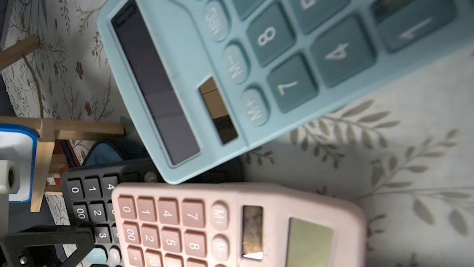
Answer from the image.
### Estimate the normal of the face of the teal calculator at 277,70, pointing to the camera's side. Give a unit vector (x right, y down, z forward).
[-0.46, 0.23, -0.86]

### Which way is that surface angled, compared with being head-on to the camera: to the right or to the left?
to the left

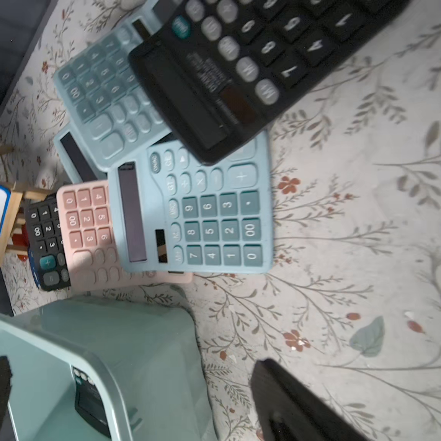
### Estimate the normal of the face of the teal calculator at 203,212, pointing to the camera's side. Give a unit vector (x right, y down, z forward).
[-0.14, 0.18, -0.97]

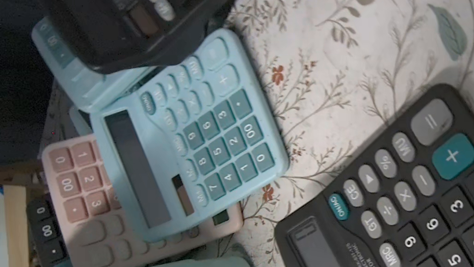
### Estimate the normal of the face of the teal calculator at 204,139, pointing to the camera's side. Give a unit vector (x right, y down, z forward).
[-0.67, -0.10, -0.74]

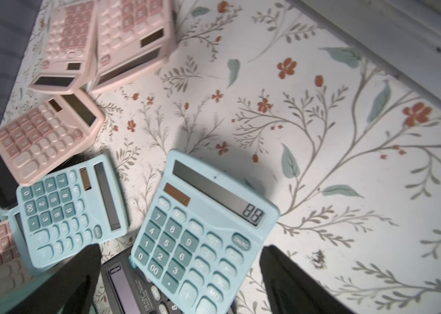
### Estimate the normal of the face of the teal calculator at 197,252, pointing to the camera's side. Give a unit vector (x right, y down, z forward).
[-0.23, -0.04, -0.97]

